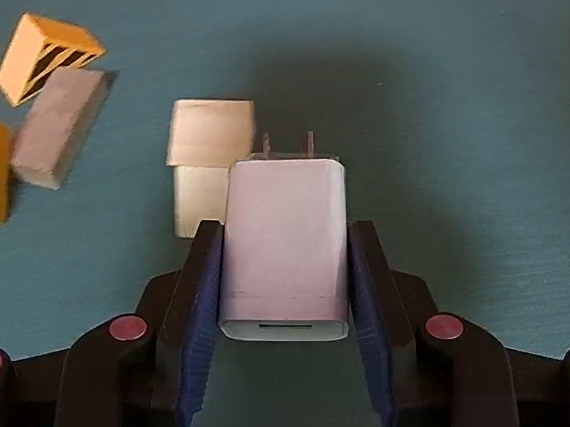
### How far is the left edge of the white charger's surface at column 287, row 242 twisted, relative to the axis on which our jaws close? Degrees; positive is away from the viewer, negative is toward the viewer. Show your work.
Normal (right, down, forward): x=-0.04, y=-0.34, z=-0.94
Line between the fingertips: x=1.00, y=0.00, z=0.00
Result: 3

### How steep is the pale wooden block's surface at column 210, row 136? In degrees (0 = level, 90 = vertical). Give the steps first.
Normal (right, down, forward): x=0.00, y=-0.26, z=-0.96
Up: x=0.00, y=-0.50, z=-0.87
Result: 15 degrees

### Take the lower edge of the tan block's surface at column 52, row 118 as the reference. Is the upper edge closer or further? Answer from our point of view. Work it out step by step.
Normal (right, down, forward): x=0.05, y=-0.48, z=-0.87
Result: Further

